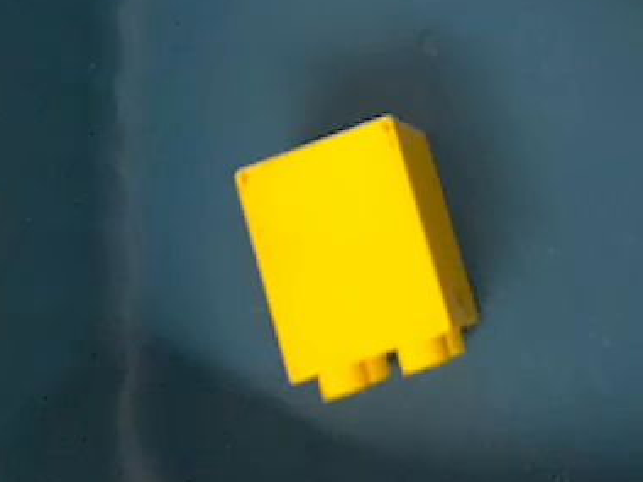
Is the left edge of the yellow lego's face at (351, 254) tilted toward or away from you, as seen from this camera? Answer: away
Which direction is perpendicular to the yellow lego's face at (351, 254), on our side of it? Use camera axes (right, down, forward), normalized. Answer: [-0.29, 0.02, -0.96]
